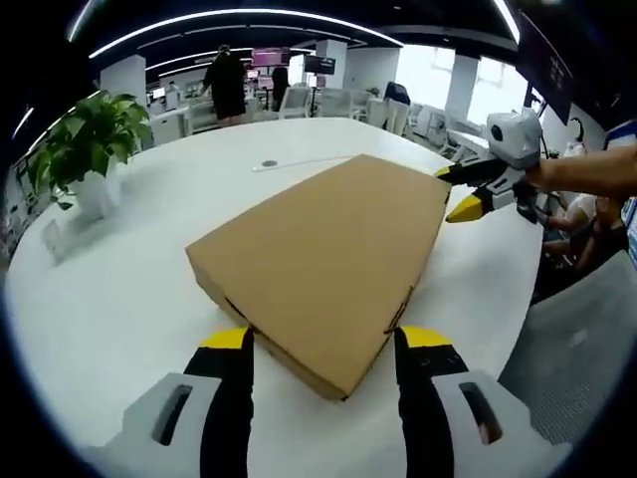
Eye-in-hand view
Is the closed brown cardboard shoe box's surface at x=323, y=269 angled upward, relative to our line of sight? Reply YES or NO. YES
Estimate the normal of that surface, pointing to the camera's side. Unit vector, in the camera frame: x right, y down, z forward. x=0.01, y=-0.75, z=-0.67
